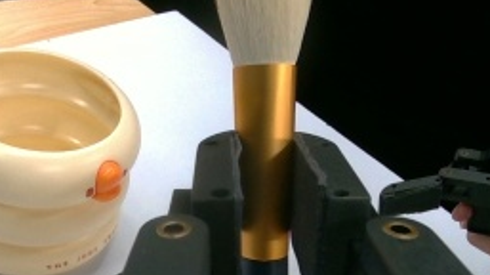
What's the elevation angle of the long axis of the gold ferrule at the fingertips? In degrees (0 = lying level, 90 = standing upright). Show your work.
Ends: upper [263, 64]; lower [269, 260]
Axis, lower to upper (right, down, forward): x=-0.04, y=-1.00, z=-0.02
Up: x=0.38, y=-0.73, z=-0.57
Result: 46 degrees.
